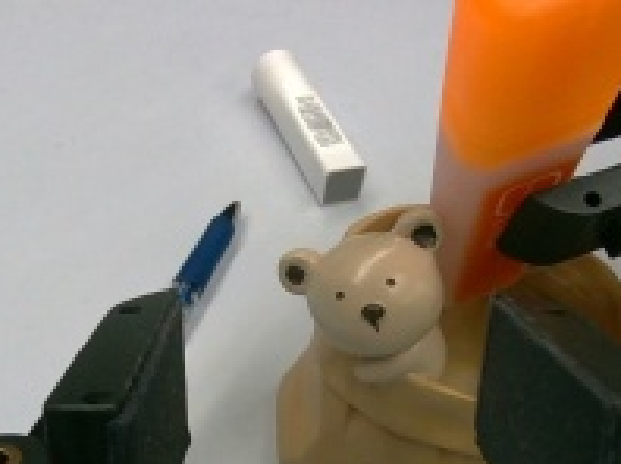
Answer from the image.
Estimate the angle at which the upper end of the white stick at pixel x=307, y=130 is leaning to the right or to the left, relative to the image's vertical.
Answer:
33 deg left
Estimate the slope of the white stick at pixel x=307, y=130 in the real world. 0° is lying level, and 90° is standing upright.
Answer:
4 deg
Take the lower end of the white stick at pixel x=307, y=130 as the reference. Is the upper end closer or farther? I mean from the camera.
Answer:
Farther
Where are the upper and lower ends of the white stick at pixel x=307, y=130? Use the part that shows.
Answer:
x=260, y=57 and x=352, y=199
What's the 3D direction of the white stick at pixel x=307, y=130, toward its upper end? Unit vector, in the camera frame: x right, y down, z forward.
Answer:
x=-0.40, y=-0.68, z=0.61
